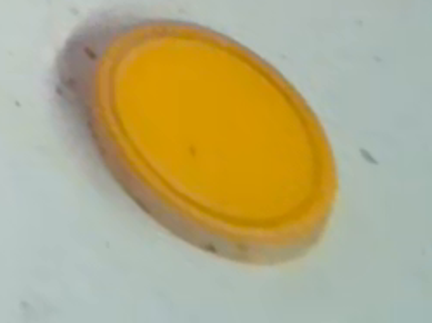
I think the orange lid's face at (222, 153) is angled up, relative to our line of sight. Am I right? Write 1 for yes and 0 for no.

1

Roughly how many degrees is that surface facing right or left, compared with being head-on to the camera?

right by 9 degrees

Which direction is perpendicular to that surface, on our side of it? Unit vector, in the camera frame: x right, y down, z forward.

[0.15, -0.36, -0.92]

